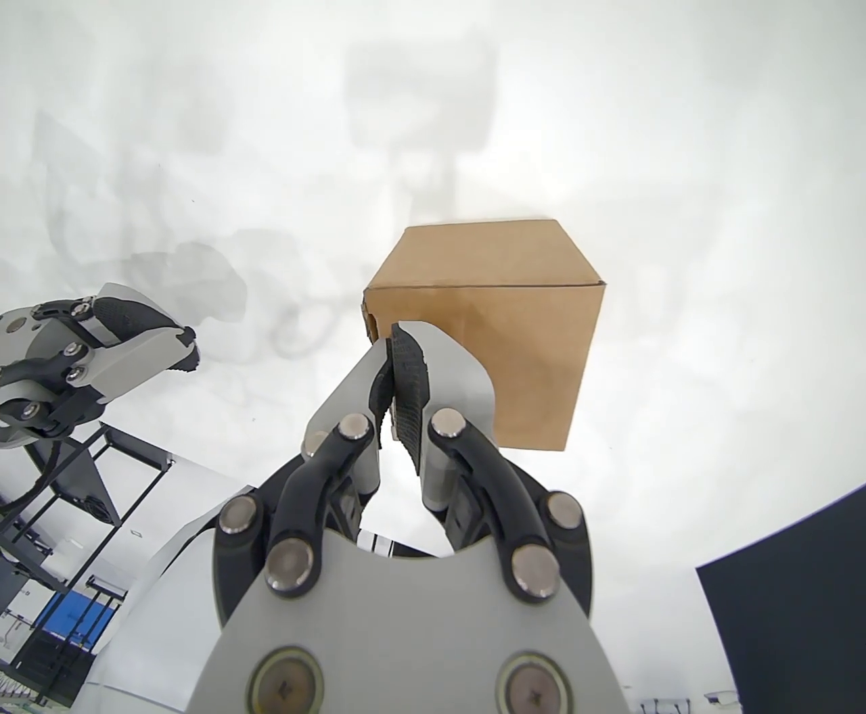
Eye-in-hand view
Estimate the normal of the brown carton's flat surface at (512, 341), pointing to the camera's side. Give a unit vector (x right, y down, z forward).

(-0.08, 0.58, -0.81)

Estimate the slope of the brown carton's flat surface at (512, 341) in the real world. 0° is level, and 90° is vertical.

3 degrees

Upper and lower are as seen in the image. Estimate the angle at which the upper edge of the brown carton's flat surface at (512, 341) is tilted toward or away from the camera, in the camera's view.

toward by 33 degrees

